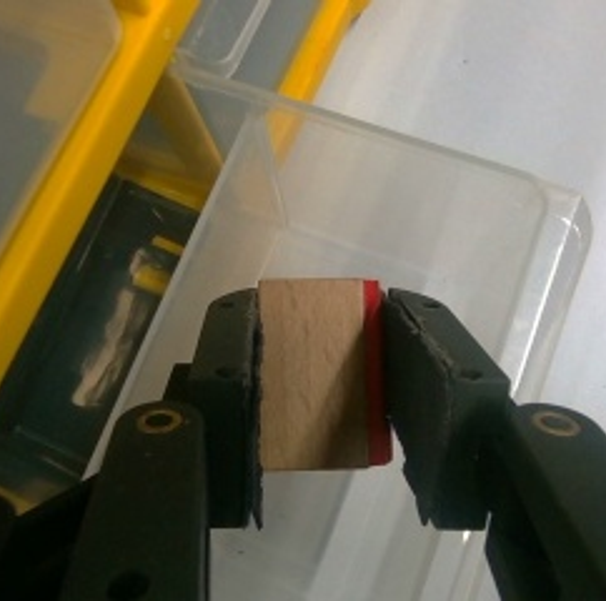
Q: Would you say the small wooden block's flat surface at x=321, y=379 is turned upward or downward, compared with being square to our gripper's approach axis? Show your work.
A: Normal (right, down, forward): x=0.07, y=-0.14, z=-0.99
Fingers: x=-0.05, y=-0.30, z=0.95
Result: Up.
